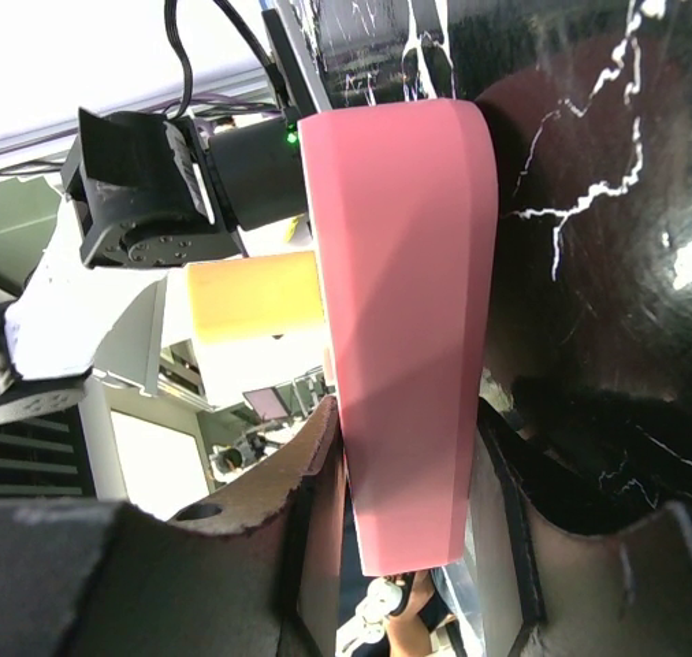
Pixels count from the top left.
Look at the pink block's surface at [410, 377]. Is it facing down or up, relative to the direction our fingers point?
Up

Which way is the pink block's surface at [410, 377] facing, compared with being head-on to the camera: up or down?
Down

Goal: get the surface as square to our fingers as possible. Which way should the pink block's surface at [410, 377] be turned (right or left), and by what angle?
Turn it 9 degrees left

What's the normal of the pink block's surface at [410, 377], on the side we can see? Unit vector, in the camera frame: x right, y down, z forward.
(0.05, 0.64, -0.77)

